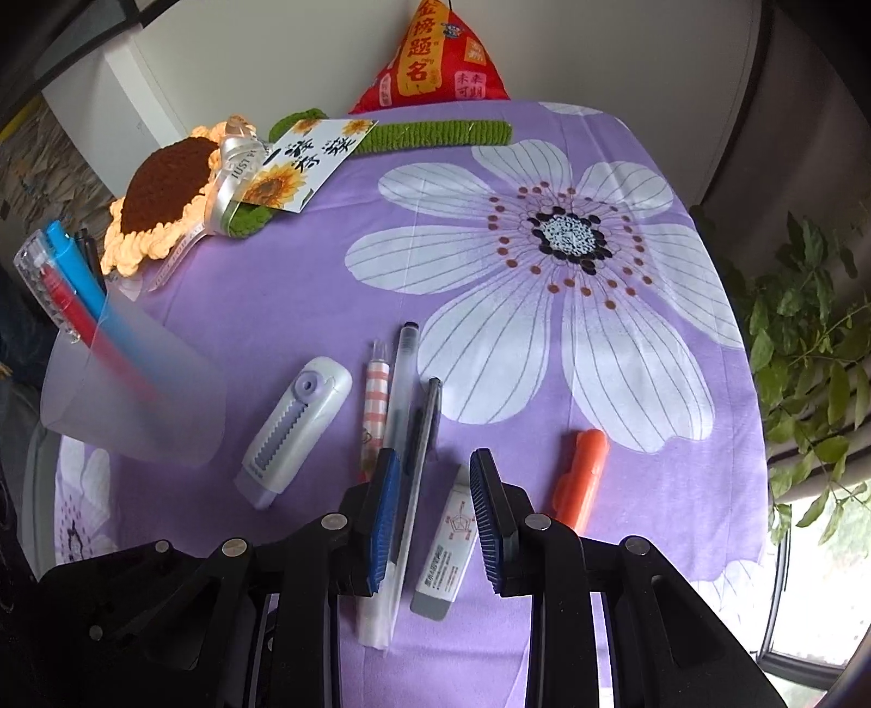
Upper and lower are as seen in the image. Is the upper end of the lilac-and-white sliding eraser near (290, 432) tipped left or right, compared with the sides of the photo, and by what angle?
32° right.

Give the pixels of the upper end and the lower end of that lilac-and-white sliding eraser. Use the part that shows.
(337, 362) and (248, 503)

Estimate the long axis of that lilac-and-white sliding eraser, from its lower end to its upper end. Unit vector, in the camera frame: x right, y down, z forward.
(0.53, -0.80, 0.27)

